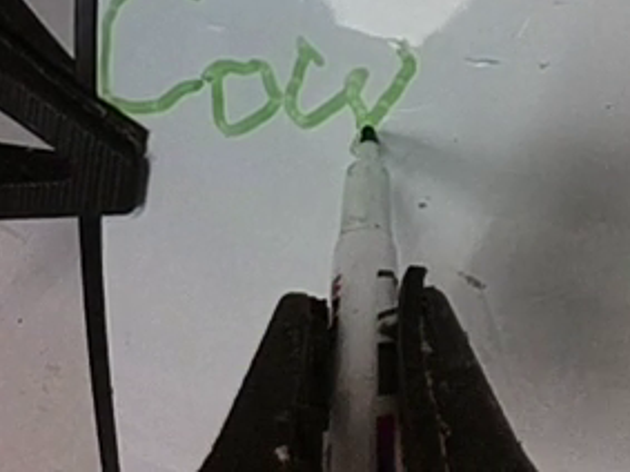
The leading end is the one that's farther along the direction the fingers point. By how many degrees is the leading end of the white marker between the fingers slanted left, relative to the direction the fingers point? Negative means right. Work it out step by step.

Ends: upper (369, 127); lower (361, 471)
Axis, lower to upper (right, down, forward): [0.07, -0.52, 0.85]
Fingers: [0.04, -0.75, 0.66]
Result: -1

